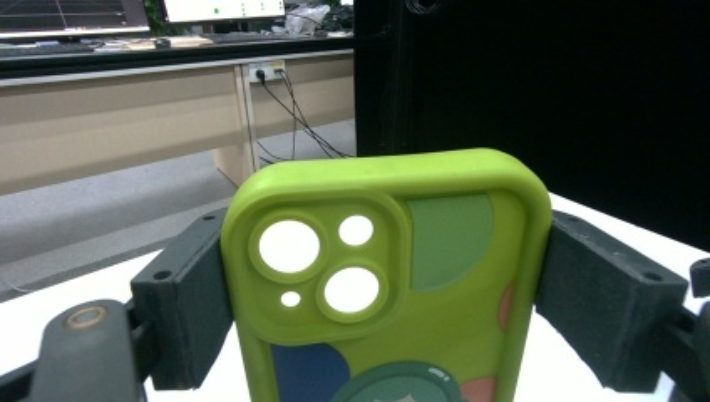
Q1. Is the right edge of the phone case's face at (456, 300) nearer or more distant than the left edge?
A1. More distant

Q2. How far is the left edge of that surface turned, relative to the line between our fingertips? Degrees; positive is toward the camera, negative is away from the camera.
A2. 6

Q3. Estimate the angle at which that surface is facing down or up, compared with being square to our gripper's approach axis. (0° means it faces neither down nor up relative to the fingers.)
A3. 1 degree down

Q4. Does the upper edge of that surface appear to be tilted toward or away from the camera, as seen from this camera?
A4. Toward the camera

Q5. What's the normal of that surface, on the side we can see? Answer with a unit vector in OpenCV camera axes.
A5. x=0.11, y=0.32, z=-0.94

